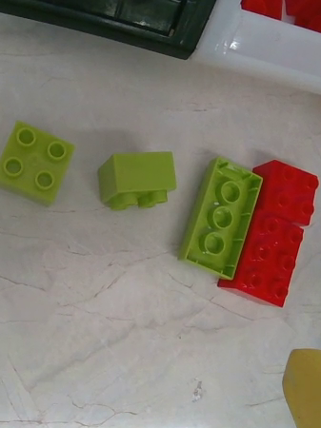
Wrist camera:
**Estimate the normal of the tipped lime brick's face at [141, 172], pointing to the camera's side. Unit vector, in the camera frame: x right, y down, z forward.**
[0.40, -0.16, -0.90]

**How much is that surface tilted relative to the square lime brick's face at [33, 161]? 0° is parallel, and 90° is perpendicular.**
1°.

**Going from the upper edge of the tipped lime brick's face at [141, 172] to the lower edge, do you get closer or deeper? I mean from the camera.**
Closer.

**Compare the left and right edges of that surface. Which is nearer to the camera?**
The left edge.

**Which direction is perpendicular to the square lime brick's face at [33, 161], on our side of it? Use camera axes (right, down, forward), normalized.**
[0.40, -0.17, -0.90]

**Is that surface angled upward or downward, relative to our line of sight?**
Upward.

